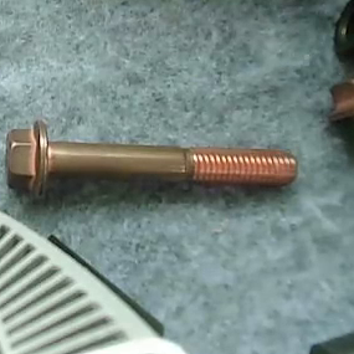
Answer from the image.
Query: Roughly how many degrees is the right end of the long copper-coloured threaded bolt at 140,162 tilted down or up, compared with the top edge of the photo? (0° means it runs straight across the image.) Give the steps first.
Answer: Ends: right 296,171; left 6,154
Result: 3 degrees down
